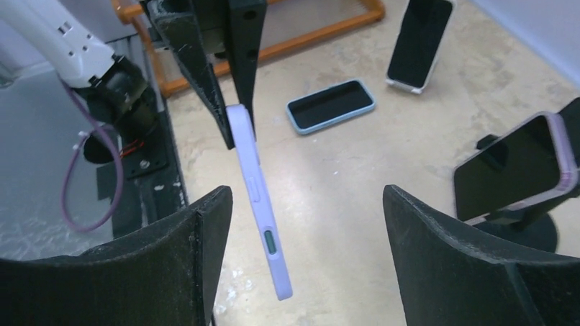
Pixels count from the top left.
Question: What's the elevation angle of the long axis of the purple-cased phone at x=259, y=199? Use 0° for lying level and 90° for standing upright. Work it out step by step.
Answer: Ends: upper x=234, y=104; lower x=286, y=298
Axis, lower to upper (right, down, forward): x=-0.22, y=-0.95, z=-0.22
Up: x=-0.11, y=-0.50, z=-0.86
Result: 44°

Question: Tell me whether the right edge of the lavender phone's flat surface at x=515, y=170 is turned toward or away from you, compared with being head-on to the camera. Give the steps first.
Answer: Normal (right, down, forward): x=-0.98, y=-0.16, z=-0.06
Result: toward me

